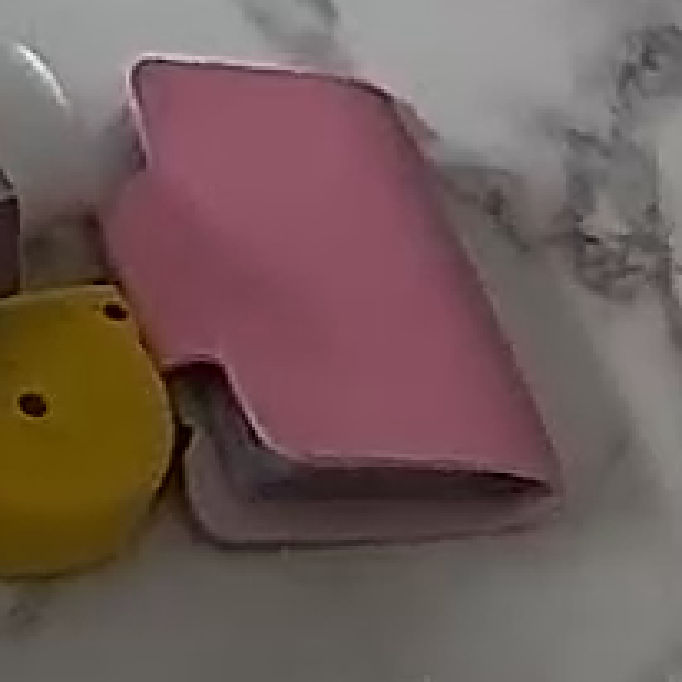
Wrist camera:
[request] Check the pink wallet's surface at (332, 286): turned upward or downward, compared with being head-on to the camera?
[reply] Upward.
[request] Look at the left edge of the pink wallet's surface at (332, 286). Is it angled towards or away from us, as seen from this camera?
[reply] Towards us.
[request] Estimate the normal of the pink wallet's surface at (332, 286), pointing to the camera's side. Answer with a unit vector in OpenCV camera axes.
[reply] x=0.39, y=-0.67, z=-0.63
